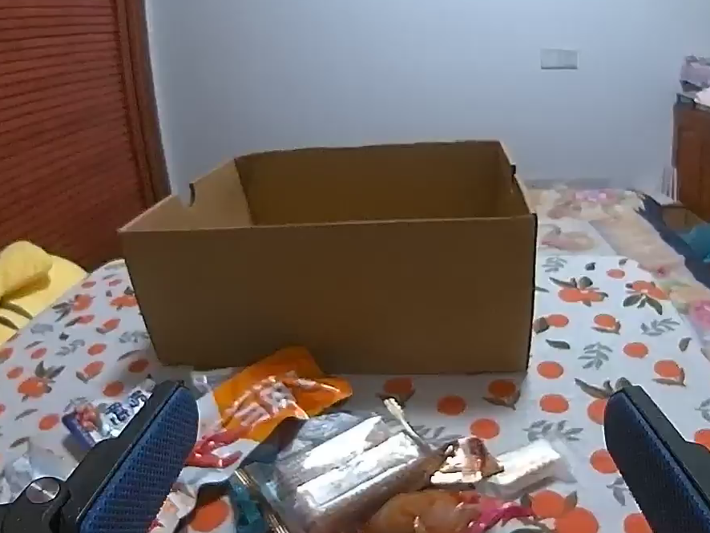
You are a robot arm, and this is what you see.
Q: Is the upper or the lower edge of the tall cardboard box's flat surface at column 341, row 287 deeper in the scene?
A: Lower
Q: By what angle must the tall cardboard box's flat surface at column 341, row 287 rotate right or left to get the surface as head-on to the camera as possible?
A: Turn it 13 deg right
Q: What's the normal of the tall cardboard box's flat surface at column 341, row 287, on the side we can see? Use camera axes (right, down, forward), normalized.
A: x=-0.17, y=0.48, z=-0.86
